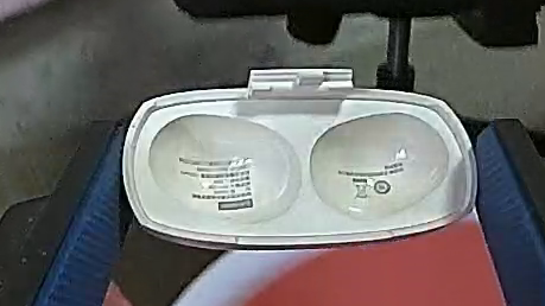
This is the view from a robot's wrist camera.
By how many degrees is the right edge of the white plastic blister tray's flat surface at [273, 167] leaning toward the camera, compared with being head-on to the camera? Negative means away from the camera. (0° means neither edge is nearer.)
-4
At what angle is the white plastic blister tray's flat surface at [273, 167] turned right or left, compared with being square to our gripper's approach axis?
6° right
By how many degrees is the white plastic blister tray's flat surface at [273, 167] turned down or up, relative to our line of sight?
2° down
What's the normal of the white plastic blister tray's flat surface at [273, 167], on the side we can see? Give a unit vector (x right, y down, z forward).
x=0.06, y=0.01, z=-1.00
